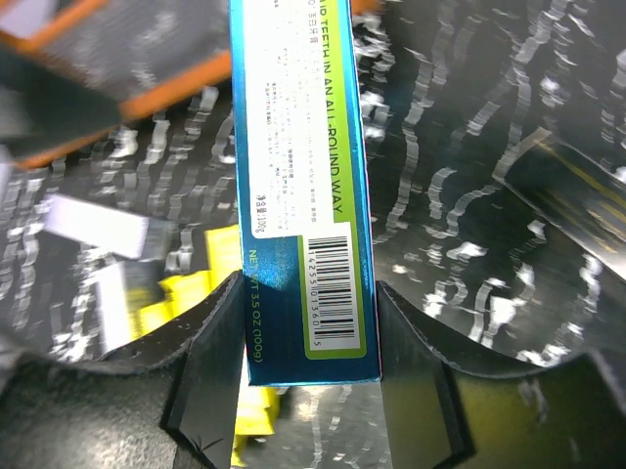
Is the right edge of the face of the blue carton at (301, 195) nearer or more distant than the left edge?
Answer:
Nearer.
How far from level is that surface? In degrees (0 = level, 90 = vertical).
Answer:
15 degrees.
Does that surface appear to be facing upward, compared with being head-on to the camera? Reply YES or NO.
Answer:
YES
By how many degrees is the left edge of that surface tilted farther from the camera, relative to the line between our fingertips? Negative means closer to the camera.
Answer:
10
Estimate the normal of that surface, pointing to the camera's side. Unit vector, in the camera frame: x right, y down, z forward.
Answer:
(-0.18, -0.14, -0.97)
